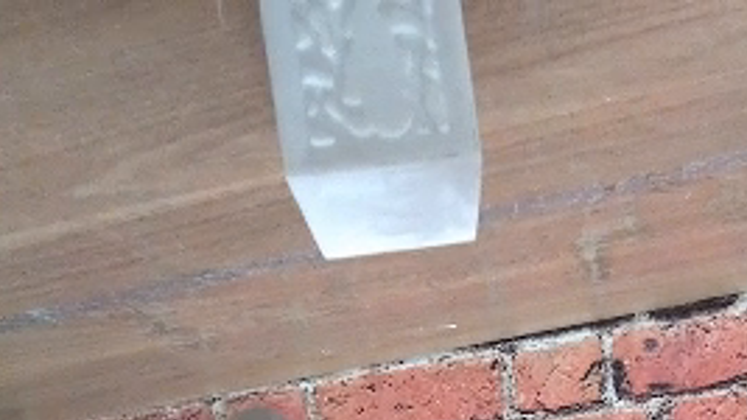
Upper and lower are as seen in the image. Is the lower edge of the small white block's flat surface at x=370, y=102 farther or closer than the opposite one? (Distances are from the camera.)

Closer

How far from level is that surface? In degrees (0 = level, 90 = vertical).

89°

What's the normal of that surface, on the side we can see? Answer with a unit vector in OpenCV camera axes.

(-0.13, -0.37, -0.92)

